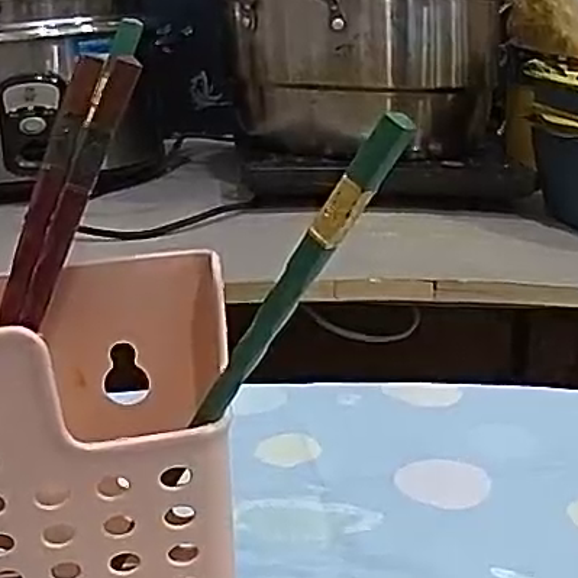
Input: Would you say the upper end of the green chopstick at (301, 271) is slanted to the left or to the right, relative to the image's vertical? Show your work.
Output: Ends: upper (405, 116); lower (199, 430)
Result: Right.
